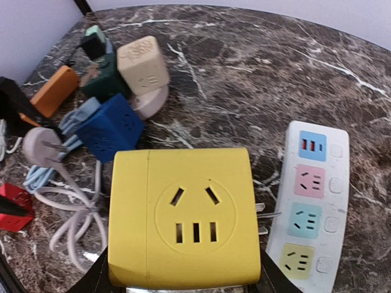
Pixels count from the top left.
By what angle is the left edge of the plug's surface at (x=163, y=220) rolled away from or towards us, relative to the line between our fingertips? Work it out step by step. Normal (right, down, forward): (0.03, -0.43, -0.90)
Line between the fingertips: (1.00, -0.01, 0.02)
Result: 1 degree towards
